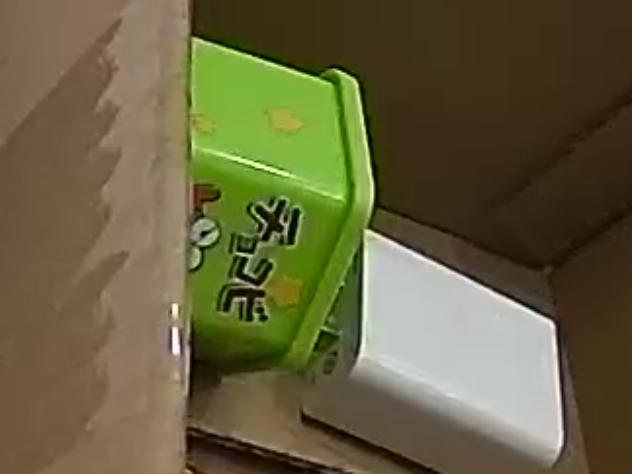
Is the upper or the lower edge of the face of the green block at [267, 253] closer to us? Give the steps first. Normal (right, down, forward): x=0.27, y=0.37, z=-0.89
Result: upper
